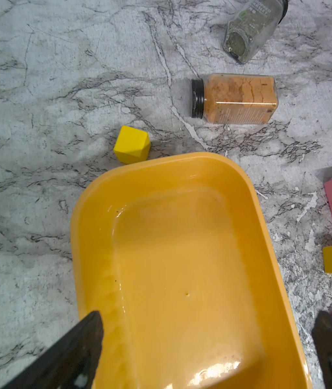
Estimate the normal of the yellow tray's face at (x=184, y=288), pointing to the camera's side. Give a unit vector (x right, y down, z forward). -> (-0.05, -0.26, -0.97)
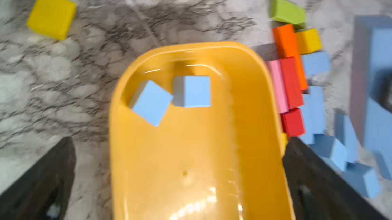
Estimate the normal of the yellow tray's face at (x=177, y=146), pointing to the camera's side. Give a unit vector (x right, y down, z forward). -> (0.48, 0.10, -0.87)
